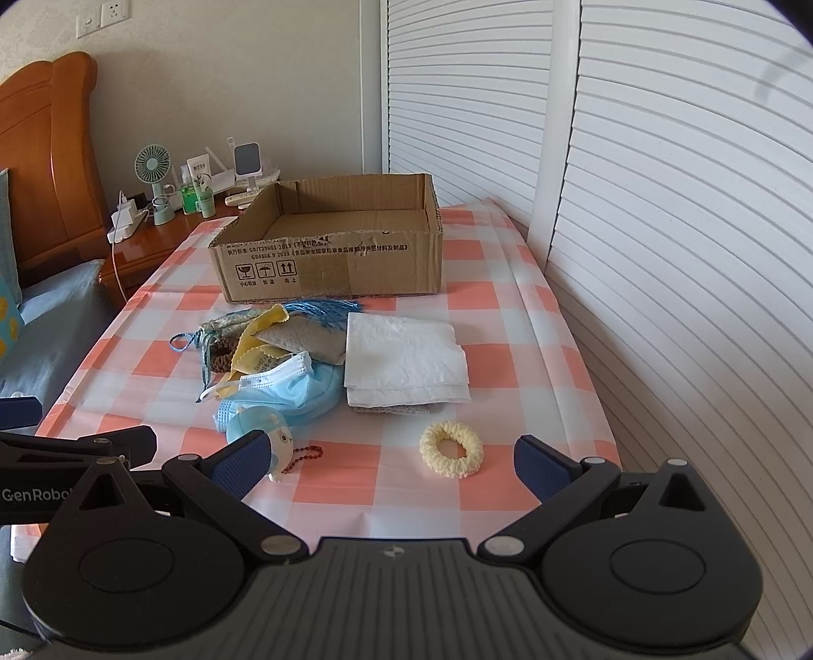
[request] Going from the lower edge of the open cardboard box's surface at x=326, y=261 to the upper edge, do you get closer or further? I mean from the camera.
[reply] Closer
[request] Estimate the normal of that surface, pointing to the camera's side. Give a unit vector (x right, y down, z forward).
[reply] (0.03, 0.64, -0.77)
